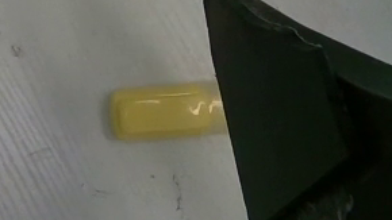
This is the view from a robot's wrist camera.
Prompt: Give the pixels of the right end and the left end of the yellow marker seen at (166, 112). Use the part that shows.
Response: (223, 106) and (110, 117)

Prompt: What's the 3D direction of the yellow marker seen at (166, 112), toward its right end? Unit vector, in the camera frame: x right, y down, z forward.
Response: (0.99, -0.12, 0.12)

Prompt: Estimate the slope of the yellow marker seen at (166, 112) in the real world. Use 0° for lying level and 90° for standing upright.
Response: 2 degrees.

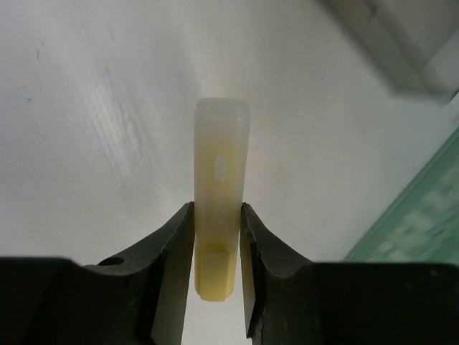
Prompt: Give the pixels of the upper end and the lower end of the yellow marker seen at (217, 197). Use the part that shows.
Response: (219, 98) and (215, 300)

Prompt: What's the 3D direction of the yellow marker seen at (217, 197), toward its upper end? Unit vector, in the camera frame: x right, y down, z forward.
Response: (0.04, -0.95, -0.31)

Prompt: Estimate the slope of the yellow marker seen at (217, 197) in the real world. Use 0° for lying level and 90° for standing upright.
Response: 1 degree.

